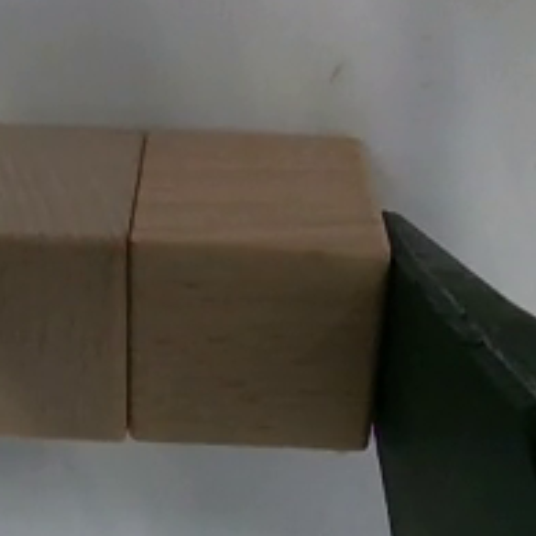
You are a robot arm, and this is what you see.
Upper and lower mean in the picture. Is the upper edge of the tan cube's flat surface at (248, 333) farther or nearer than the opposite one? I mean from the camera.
Nearer.
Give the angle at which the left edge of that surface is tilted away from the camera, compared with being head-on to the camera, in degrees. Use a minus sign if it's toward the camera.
0
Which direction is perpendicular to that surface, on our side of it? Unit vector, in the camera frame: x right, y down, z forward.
[0.02, 0.52, -0.86]
